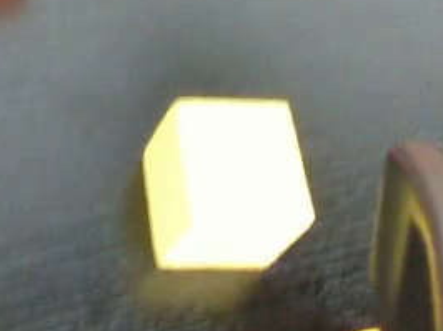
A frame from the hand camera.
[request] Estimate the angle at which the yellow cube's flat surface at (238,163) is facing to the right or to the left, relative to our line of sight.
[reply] 20 deg right.
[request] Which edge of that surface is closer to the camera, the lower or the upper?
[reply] Lower.
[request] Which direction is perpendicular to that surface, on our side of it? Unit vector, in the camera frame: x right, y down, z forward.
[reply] (0.30, -0.37, -0.88)
